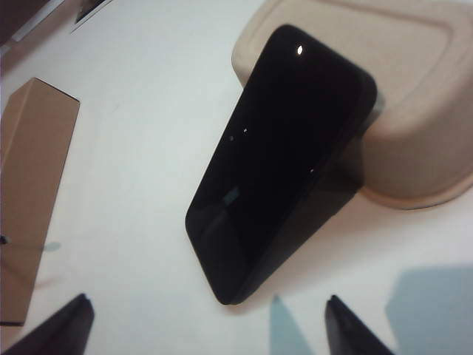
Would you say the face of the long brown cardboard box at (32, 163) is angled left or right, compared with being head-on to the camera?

Right.

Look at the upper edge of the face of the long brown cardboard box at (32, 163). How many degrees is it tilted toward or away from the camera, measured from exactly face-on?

16° away.

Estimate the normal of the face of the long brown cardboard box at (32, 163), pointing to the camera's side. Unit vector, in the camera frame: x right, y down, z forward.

(0.81, -0.22, -0.54)

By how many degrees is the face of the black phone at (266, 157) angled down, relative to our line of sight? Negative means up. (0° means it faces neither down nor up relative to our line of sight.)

-5

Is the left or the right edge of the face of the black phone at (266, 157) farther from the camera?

Left.

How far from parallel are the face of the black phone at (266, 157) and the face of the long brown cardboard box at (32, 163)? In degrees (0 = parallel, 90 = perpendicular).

76°.

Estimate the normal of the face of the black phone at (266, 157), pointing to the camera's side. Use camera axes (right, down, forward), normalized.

(-0.75, -0.02, -0.66)

